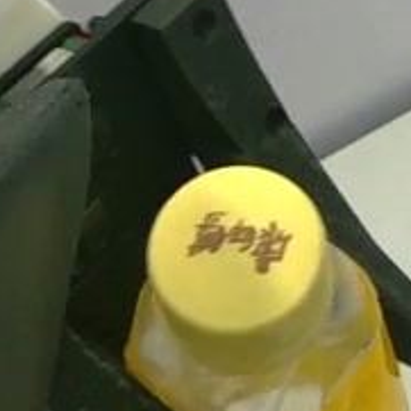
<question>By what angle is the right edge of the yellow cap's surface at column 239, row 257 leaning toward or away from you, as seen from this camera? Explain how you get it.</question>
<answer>Normal (right, down, forward): [-0.15, -0.38, -0.91]
Result: 7 degrees toward me</answer>
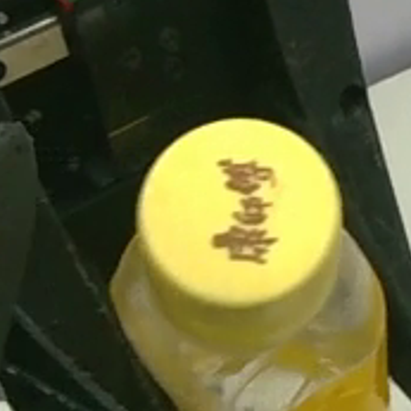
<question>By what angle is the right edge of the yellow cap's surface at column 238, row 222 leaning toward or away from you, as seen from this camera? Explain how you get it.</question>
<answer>Normal (right, down, forward): [-0.07, -0.37, -0.93]
Result: 2 degrees toward me</answer>
